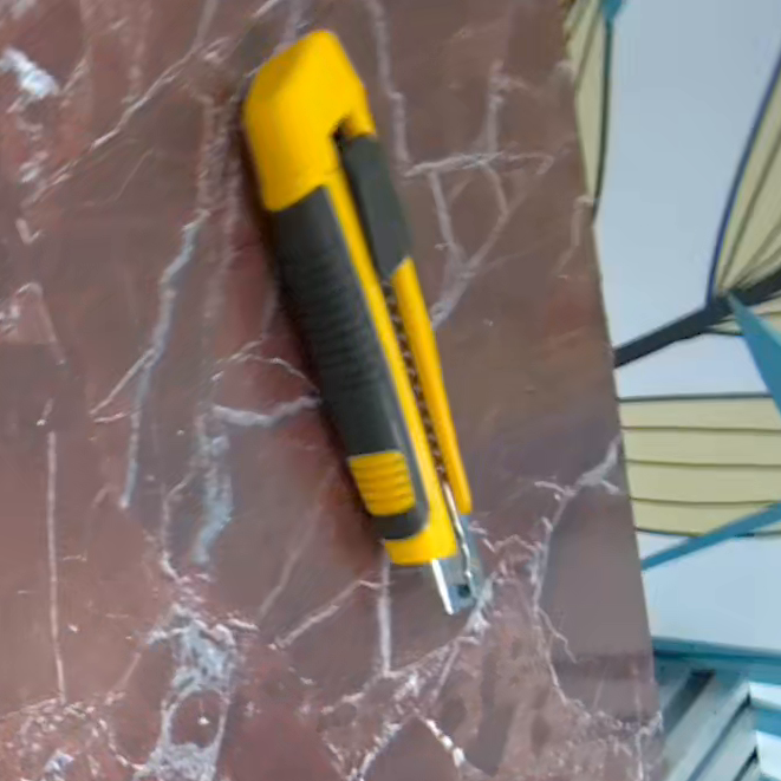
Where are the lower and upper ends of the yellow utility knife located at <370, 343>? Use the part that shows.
<447, 615> and <286, 49>
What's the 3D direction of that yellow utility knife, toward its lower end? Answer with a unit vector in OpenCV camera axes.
[0.30, 0.89, 0.35]
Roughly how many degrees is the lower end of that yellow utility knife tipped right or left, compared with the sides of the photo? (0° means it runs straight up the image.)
Right by 16 deg.
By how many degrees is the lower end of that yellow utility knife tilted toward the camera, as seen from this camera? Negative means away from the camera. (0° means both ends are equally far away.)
-19
